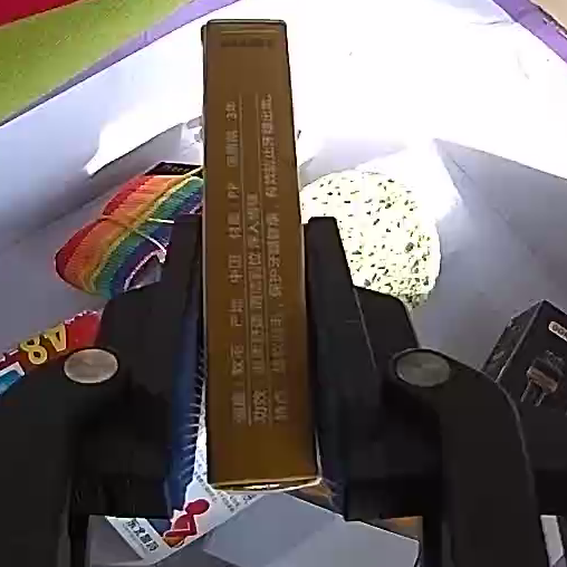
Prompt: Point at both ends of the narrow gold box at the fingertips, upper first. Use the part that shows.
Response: (x=243, y=20) and (x=263, y=489)

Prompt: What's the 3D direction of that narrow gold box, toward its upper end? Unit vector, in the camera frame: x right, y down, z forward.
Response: (-0.06, -0.94, 0.33)

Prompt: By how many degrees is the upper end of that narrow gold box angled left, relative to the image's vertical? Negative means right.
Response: 2

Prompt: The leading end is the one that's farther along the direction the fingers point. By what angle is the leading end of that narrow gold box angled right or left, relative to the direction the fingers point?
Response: 2° left

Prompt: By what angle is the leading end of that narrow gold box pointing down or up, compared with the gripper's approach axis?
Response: 36° up

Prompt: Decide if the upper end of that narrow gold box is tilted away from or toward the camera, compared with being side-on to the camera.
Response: away from the camera

